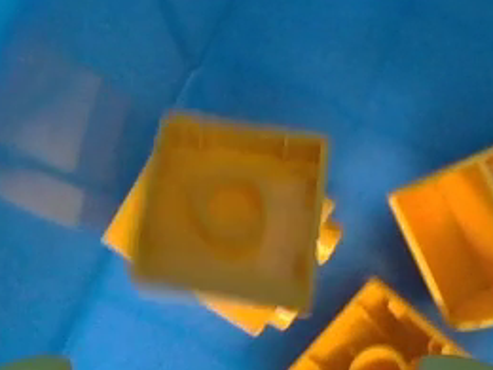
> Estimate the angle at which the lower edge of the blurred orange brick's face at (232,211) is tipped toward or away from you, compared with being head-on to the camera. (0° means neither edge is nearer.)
toward by 6°
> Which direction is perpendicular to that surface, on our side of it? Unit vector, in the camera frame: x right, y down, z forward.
[0.01, -0.13, -0.99]
